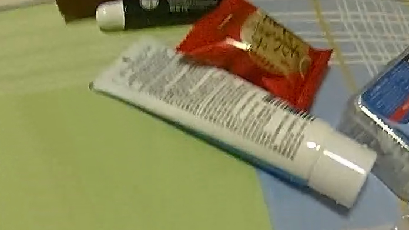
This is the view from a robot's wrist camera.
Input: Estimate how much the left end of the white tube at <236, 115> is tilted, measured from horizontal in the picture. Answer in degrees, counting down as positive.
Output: -27
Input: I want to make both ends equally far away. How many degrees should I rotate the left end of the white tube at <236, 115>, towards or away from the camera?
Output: turn it 25° towards the camera
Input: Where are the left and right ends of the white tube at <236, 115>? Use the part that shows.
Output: <106, 53> and <362, 186>
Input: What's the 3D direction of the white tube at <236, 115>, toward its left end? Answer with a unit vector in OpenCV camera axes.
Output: [-0.79, -0.42, 0.44]
